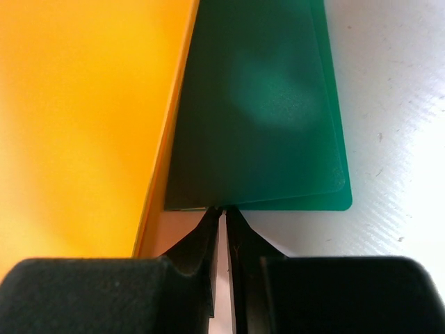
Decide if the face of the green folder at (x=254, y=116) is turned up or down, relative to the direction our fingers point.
up
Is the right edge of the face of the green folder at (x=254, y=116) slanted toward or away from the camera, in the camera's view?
toward
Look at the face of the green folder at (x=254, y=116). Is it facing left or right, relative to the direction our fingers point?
left
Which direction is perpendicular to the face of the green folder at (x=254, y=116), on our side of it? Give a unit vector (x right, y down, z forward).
(-0.38, 0.18, -0.91)
